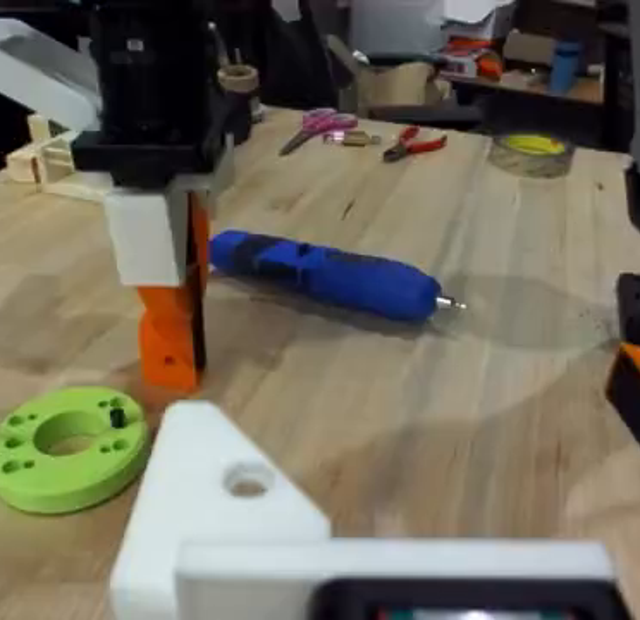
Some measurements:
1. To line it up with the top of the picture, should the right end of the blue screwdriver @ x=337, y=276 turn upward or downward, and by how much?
Turn it 15 degrees up.
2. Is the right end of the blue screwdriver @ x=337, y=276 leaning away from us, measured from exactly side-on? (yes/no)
No.
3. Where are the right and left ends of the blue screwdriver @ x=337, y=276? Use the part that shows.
x=464, y=309 and x=210, y=242
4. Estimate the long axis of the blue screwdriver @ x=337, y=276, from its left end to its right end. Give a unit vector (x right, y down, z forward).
x=0.89, y=0.26, z=-0.37
